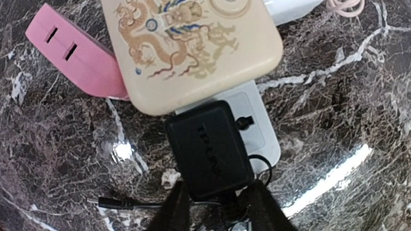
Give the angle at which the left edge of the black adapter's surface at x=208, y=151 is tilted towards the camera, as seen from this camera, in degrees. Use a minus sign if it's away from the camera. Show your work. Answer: Normal (right, down, forward): (-0.02, 0.06, -1.00)
Result: 0
